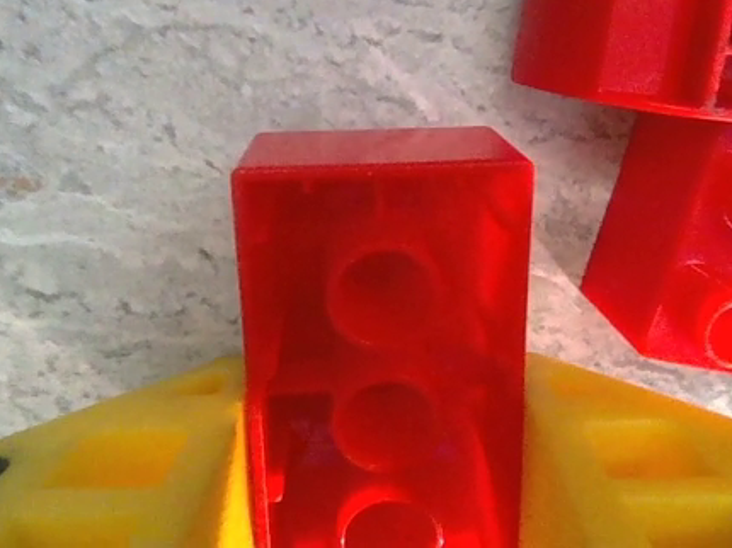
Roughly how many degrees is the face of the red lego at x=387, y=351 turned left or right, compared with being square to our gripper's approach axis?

right by 3°

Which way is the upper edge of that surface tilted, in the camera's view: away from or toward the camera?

toward

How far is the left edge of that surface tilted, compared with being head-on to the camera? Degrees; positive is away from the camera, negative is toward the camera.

-3

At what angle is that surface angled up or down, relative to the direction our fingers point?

up by 17°

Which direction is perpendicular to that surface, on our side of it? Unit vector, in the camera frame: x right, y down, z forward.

[0.02, 0.34, -0.94]

